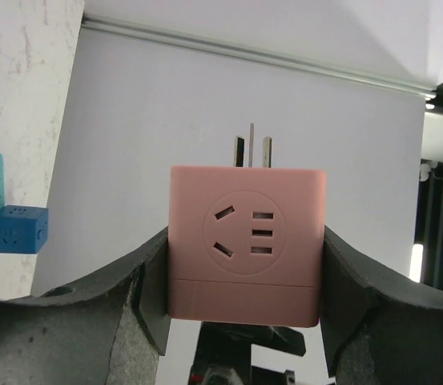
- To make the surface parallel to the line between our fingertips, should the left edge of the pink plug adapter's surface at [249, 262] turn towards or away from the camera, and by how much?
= Turn it 4° towards the camera.
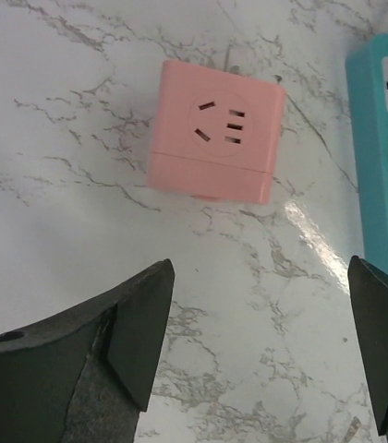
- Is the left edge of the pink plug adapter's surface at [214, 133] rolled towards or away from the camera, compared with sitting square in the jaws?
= Towards the camera.
